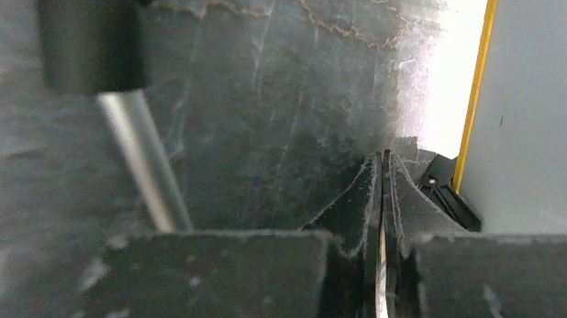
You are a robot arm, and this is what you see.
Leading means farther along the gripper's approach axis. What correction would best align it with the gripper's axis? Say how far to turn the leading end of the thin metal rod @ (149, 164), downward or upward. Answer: Turn it down by 74°.
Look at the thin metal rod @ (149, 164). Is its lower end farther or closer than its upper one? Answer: Farther.
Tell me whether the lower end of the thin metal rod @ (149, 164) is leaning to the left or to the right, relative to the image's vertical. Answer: Right.
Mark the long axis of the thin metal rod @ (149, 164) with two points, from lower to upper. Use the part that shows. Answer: (177, 236) and (119, 89)
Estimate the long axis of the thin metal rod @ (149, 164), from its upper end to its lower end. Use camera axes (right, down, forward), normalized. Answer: x=0.11, y=0.76, z=0.64
